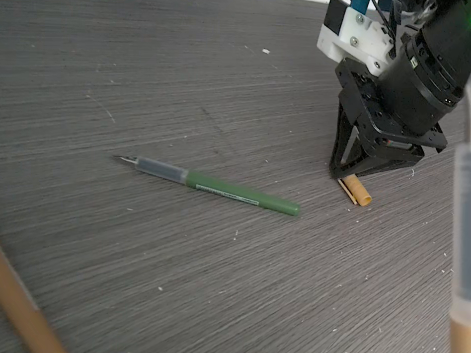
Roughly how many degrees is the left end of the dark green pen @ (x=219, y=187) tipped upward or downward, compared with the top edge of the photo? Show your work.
Ends: left (x=114, y=155); right (x=298, y=211)
Result: Up by 17°

